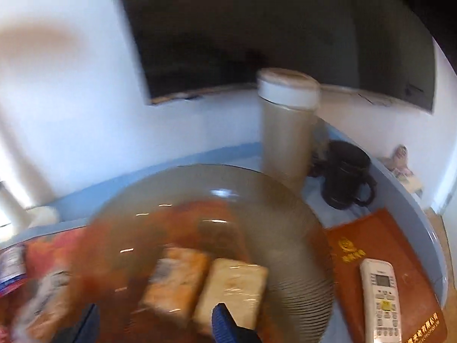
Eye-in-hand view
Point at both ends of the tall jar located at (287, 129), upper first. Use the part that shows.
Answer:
(287, 69) and (281, 190)
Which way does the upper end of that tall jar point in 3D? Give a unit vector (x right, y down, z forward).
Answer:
(-0.04, -0.80, -0.60)
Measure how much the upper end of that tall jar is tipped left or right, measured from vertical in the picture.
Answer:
3 degrees right.
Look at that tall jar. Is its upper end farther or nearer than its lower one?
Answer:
Nearer.
